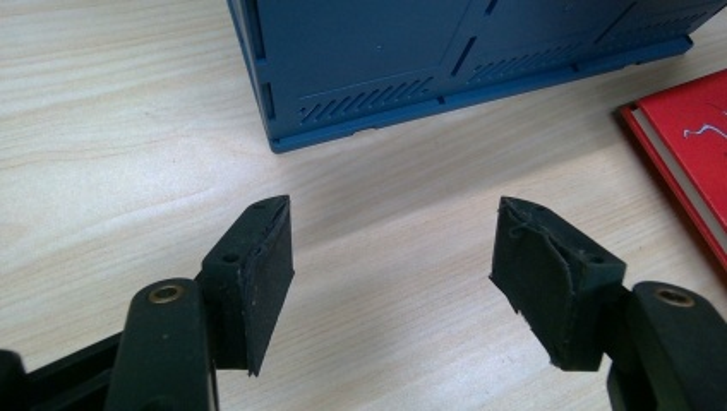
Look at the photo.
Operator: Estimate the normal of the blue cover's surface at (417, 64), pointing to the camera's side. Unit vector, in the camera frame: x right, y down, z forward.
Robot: (0.34, 0.91, -0.24)
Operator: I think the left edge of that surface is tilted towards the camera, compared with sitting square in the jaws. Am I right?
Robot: Yep.
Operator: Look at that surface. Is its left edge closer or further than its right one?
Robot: Closer.
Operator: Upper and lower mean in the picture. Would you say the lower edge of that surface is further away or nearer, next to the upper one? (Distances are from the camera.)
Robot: Further away.
